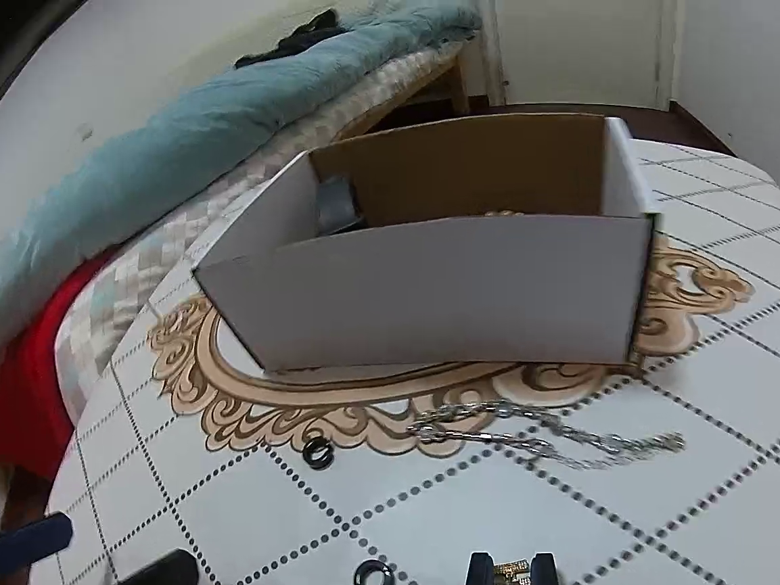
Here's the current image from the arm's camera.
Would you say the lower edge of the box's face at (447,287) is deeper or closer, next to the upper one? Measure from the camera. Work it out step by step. Normal (right, down, forward): [-0.24, 0.65, -0.72]
Result: Deeper.
